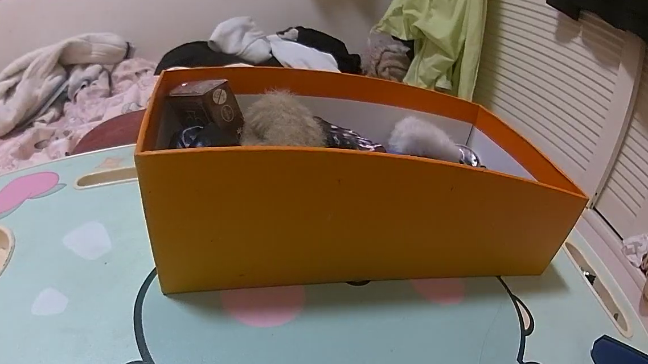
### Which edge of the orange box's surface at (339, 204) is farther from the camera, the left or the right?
Right

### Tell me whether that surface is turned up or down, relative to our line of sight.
Down

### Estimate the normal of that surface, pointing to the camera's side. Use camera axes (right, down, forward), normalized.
(0.27, 0.55, -0.79)

